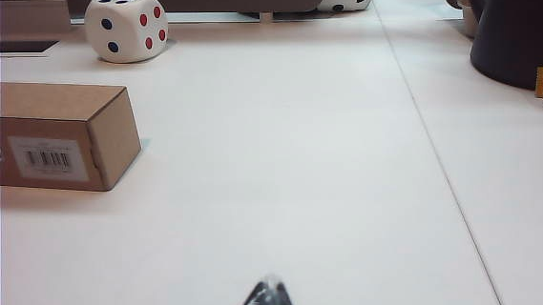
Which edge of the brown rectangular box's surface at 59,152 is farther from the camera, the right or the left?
Left

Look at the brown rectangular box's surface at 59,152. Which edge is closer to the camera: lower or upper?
Upper

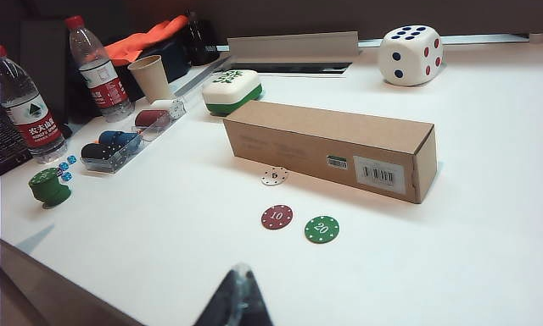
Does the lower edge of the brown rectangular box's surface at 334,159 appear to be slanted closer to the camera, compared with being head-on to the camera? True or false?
False

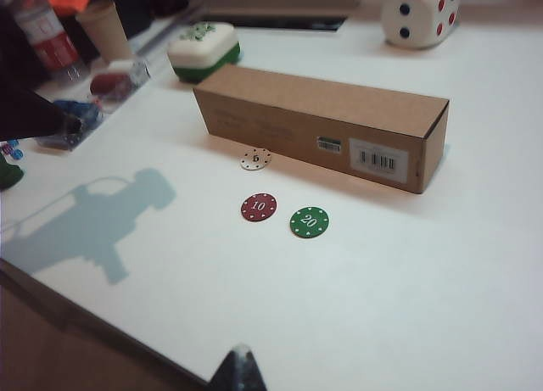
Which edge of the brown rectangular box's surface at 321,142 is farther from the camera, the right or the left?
Left

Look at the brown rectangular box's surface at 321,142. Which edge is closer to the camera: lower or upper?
Upper

